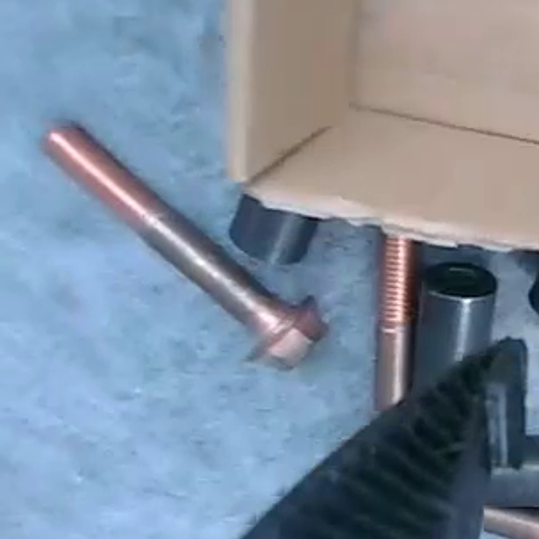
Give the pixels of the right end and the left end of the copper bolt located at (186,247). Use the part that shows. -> (307,351) and (50,131)
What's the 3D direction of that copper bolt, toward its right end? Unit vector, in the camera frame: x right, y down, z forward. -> x=0.73, y=0.68, z=-0.07
